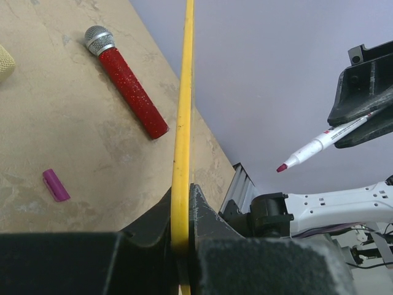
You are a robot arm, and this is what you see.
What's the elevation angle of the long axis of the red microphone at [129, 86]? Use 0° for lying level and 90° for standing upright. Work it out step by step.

Ends: upper [88, 28]; lower [163, 134]
Axis, lower to upper (right, down, forward): (-0.55, -0.81, -0.21)
Up: (0.78, -0.42, -0.46)
Result: 1 degree

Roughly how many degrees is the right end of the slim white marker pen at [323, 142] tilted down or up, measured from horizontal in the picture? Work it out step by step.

Ends: right [380, 108]; left [276, 170]
Result: Up by 31 degrees

